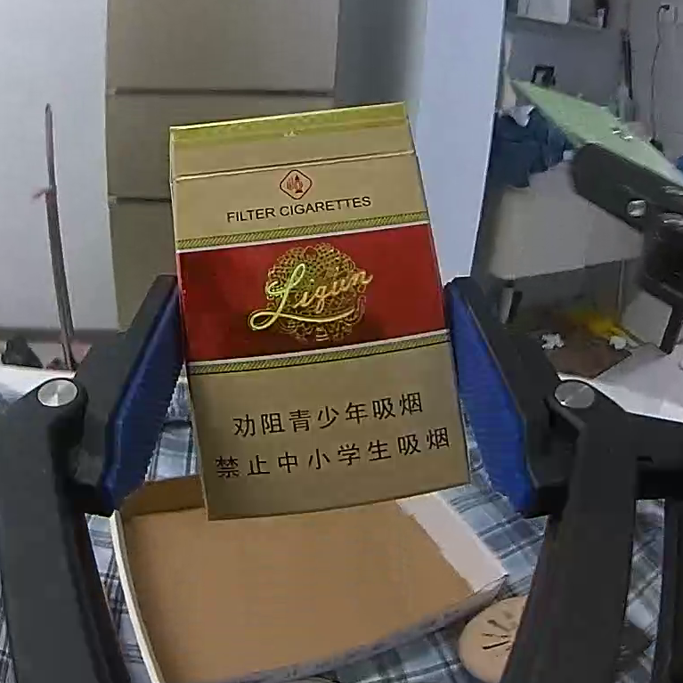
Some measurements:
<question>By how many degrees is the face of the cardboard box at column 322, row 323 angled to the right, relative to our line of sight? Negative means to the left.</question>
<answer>3</answer>
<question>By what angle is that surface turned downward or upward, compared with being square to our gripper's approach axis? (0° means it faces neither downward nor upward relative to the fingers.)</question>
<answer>upward by 40 deg</answer>
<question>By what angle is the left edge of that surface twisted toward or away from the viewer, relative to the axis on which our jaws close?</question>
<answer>toward the viewer by 1 deg</answer>
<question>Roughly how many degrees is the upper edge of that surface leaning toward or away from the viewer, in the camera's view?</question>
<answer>away from the viewer by 6 deg</answer>
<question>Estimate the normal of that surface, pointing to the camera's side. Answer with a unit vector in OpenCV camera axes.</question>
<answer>(0.08, -0.08, -0.99)</answer>
